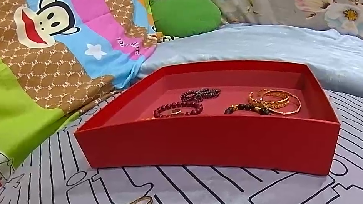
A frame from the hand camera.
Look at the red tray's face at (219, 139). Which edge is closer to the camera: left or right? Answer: right
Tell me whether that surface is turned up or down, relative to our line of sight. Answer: down
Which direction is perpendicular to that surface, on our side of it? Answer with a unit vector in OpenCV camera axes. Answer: [-0.30, 0.42, -0.86]
